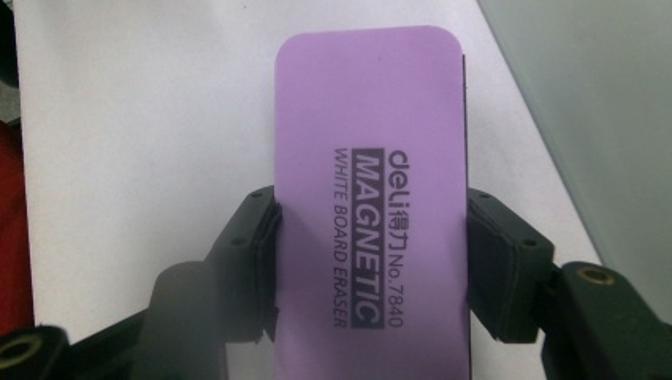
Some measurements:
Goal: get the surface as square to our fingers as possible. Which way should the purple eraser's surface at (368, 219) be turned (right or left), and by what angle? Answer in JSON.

{"turn": "right", "degrees": 9}

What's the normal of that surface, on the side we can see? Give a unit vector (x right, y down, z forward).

[-0.14, -0.12, -0.98]

